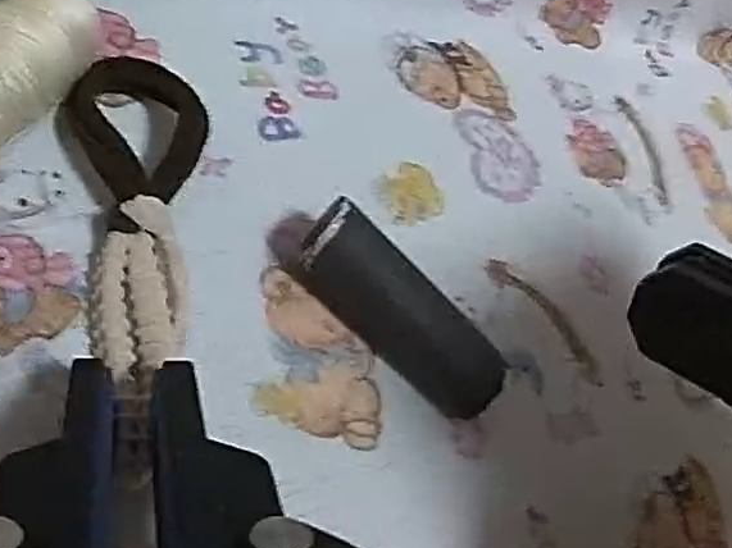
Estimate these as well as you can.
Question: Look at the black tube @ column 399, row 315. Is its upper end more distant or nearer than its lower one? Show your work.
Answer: Ends: upper column 311, row 225; lower column 486, row 406
Axis, lower to upper (right, down, forward): x=-0.69, y=-0.69, z=-0.22
Result: Nearer.

